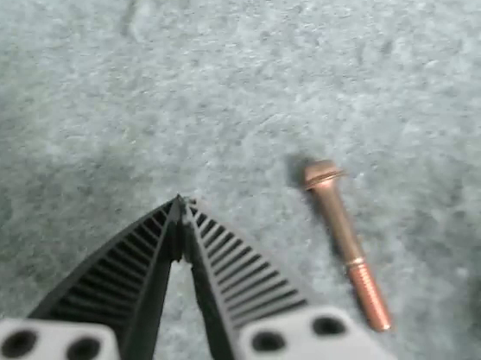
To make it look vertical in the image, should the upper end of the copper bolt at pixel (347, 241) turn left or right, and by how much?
Turn it 22° right.
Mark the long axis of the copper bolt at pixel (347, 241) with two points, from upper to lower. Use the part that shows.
(315, 162) and (382, 331)
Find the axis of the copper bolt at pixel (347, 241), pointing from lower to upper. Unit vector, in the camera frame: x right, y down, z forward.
(-0.30, -0.93, 0.22)
